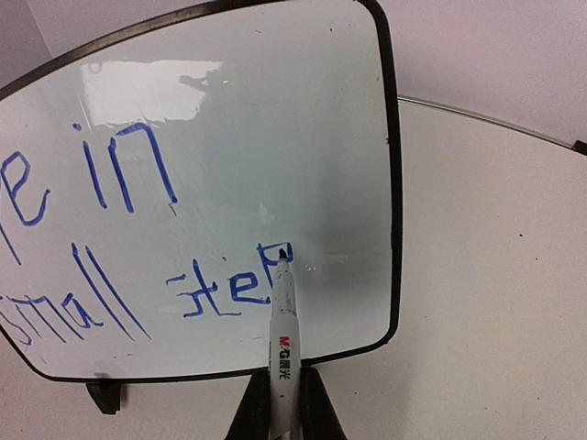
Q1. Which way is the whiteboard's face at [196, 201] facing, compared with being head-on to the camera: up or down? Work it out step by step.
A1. Normal (right, down, forward): (0.10, 0.44, -0.89)
Result: Down

